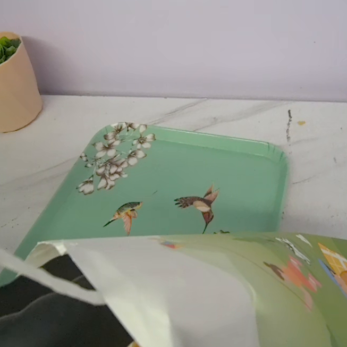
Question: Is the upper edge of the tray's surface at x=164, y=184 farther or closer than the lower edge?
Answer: farther

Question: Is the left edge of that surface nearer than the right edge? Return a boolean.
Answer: false

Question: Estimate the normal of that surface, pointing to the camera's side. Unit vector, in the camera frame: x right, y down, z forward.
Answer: [-0.14, -0.68, -0.72]

